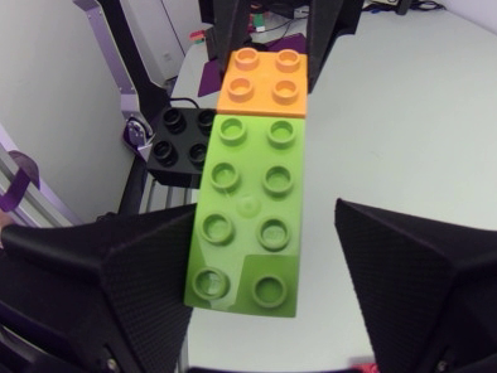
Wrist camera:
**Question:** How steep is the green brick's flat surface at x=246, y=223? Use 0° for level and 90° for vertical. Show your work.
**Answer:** Normal (right, down, forward): x=-0.14, y=-0.24, z=-0.96
Up: x=-0.33, y=-0.63, z=-0.70
Result: 29°

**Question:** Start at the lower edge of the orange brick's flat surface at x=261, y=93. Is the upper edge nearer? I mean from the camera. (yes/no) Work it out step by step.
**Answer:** Normal (right, down, forward): x=-0.08, y=-0.28, z=-0.96
Result: no

